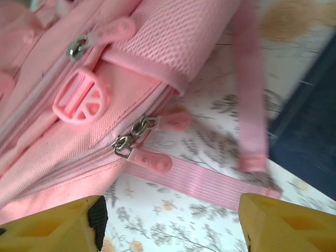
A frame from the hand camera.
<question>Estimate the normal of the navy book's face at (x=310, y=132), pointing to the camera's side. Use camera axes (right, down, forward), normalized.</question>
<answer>(-0.58, -0.15, -0.80)</answer>
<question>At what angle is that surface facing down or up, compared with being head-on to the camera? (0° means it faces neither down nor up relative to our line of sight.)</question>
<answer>7° up</answer>
